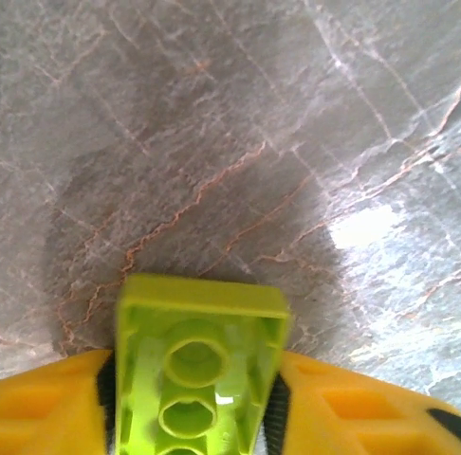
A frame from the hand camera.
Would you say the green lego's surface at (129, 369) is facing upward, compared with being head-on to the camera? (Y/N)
N
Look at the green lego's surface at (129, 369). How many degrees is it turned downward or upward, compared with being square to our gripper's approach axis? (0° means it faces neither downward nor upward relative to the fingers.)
Upward by 5 degrees.
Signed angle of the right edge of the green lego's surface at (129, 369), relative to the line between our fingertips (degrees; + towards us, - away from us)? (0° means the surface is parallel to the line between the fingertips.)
0
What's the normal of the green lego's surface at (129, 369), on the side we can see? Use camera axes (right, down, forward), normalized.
(0.10, 0.35, -0.93)
